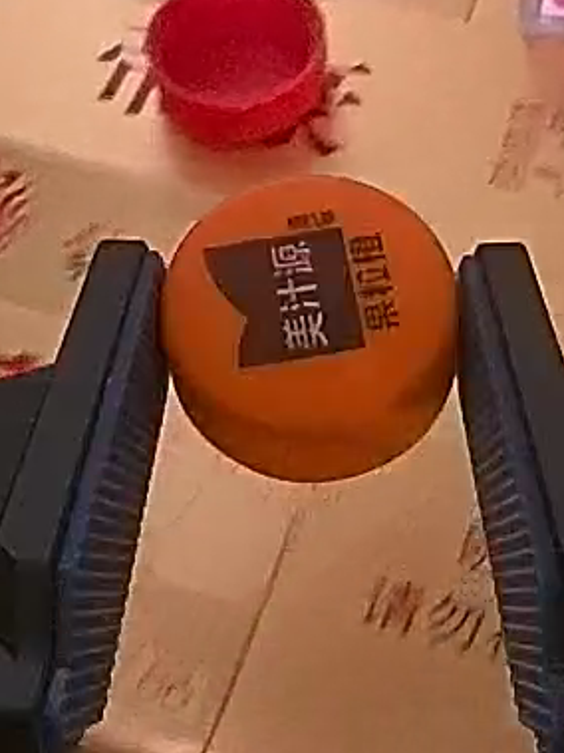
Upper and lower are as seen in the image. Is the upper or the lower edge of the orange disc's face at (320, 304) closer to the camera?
lower

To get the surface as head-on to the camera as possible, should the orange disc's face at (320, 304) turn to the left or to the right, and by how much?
turn it 5° right

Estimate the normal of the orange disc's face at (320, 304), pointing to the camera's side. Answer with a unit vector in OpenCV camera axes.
x=-0.11, y=-0.38, z=-0.92

